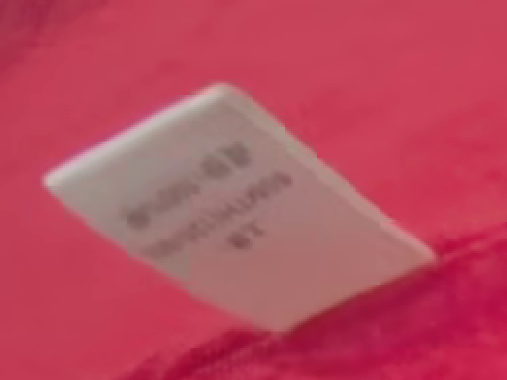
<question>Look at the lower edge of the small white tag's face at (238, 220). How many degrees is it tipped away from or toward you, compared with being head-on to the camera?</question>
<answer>Away by 52 degrees.</answer>
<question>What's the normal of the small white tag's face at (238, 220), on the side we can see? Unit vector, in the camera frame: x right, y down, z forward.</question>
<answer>[0.24, 0.75, -0.62]</answer>
